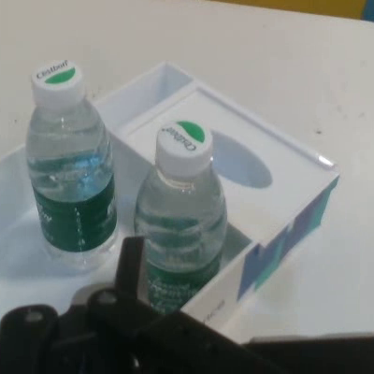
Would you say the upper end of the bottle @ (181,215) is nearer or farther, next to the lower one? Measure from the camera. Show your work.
Ends: upper (183,121); lower (179,313)
Axis, lower to upper (right, down, forward): x=0.02, y=-0.80, z=-0.60
Result: Nearer
